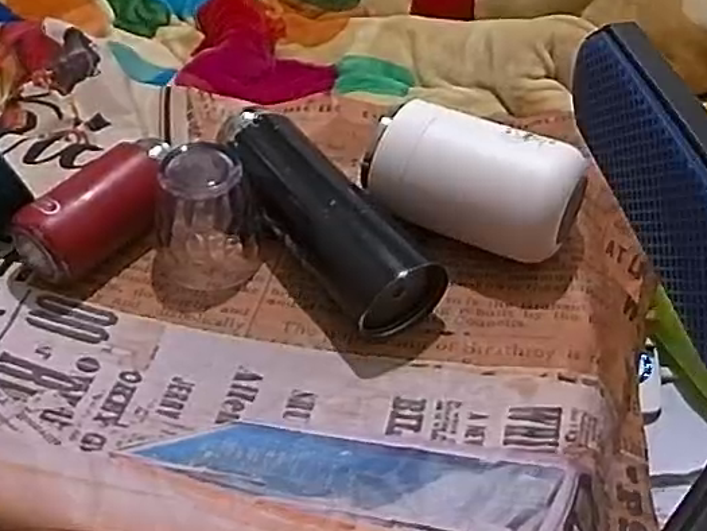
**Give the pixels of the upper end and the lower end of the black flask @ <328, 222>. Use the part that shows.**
<240, 115> and <418, 325>

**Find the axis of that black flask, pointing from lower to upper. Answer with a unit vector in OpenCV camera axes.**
[-0.53, -0.66, 0.53]

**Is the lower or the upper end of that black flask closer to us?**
Lower.

